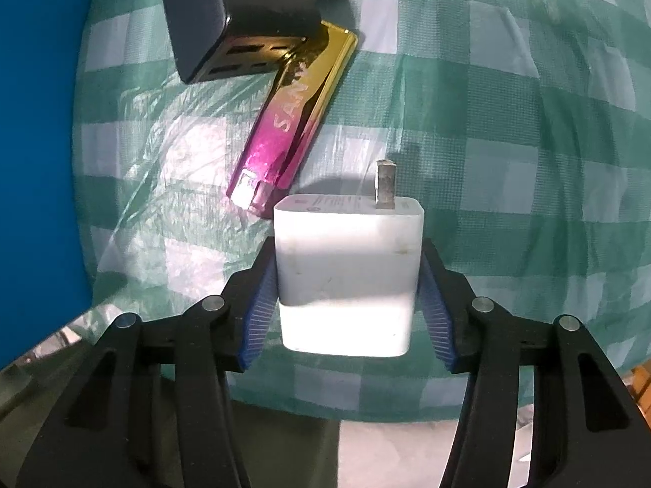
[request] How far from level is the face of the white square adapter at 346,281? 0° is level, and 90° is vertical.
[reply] 2 deg
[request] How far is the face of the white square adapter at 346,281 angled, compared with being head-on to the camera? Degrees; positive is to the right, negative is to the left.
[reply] -6
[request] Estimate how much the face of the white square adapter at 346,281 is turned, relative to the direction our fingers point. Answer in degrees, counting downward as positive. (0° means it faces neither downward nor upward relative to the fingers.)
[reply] -10
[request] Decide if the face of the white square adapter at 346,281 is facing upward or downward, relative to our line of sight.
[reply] downward
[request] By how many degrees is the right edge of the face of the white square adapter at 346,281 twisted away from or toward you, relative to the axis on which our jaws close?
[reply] toward me by 5 deg
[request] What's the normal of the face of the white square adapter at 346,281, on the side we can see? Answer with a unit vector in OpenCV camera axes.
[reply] (-0.15, 0.32, -0.93)
